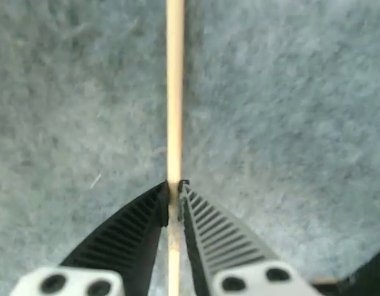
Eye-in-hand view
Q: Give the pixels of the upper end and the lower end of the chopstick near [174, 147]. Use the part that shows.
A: [175, 0] and [172, 295]
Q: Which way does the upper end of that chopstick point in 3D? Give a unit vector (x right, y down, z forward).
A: (0.04, -0.90, -0.44)
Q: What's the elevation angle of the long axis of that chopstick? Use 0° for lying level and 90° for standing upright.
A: 2°.
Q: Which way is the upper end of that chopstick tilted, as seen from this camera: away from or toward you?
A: Toward me.
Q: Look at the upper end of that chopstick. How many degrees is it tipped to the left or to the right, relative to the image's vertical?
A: To the right by 1°.
